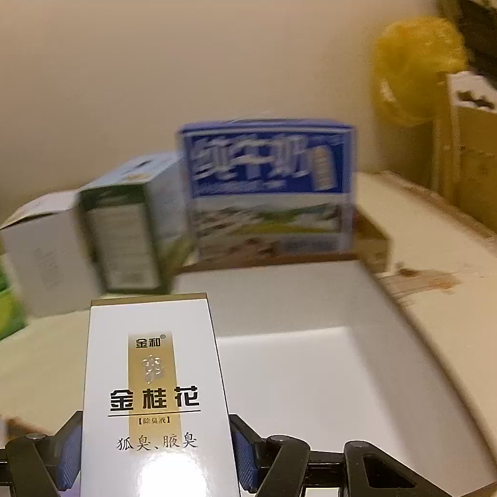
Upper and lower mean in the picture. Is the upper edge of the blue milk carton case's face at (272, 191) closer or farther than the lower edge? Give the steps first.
Normal (right, down, forward): x=0.05, y=0.40, z=-0.91
Result: closer
